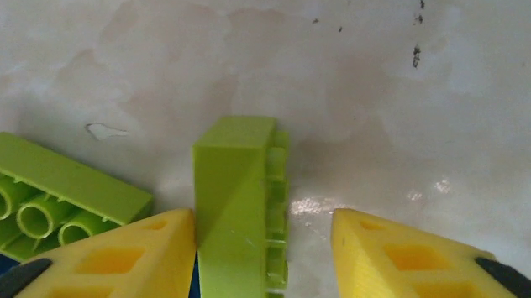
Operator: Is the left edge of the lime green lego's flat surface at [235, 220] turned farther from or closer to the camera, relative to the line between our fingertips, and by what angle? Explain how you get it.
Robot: Normal (right, down, forward): [-0.09, 0.34, -0.94]
Line between the fingertips: [1.00, 0.00, 0.01]
Result: 6° farther from the camera.
